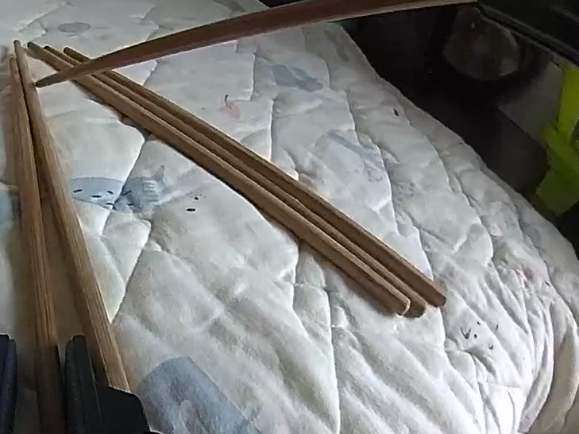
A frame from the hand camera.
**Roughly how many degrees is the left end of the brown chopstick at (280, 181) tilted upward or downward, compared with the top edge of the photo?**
Upward by 35 degrees.

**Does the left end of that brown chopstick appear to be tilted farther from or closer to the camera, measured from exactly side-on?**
Farther from the camera.

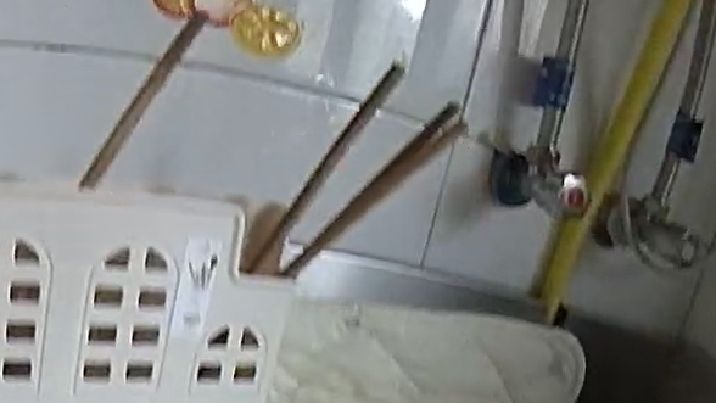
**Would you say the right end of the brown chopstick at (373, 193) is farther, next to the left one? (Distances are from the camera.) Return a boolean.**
False

